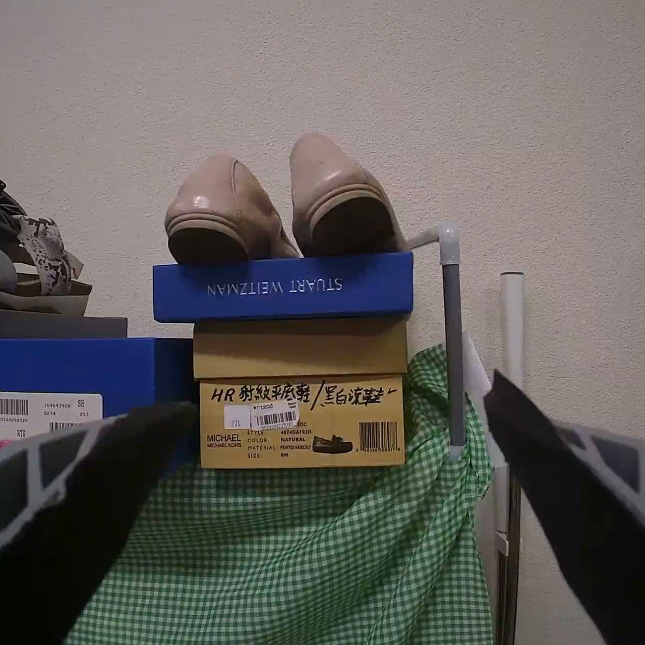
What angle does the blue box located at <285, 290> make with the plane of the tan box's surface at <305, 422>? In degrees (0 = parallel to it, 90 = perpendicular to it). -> 6°
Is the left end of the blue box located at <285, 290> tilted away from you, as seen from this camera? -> yes
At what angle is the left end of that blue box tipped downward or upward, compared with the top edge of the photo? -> 2° down
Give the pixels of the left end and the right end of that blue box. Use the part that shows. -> <152, 294> and <413, 286>
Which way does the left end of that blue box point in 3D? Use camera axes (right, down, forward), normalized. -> [-0.99, 0.02, 0.16]
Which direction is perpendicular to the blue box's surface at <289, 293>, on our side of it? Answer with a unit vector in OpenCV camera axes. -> [-0.15, 0.12, -0.98]
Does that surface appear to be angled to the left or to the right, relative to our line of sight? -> left
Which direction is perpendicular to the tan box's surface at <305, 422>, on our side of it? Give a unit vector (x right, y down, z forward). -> [-0.05, 0.01, -1.00]
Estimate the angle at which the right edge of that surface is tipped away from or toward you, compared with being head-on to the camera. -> 5° toward
